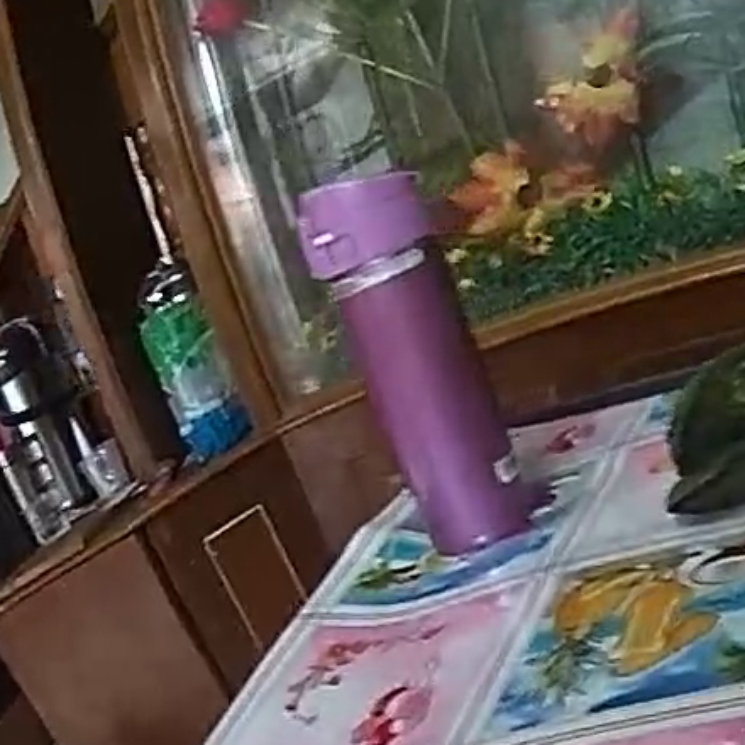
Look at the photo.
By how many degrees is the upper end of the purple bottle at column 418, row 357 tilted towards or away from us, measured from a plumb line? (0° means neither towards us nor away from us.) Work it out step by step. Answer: Ends: upper column 354, row 169; lower column 492, row 545
Axis, lower to upper (right, down, forward): x=-0.40, y=-0.90, z=-0.15
Up: x=-0.40, y=-0.91, z=-0.12
Result: 2° towards us.
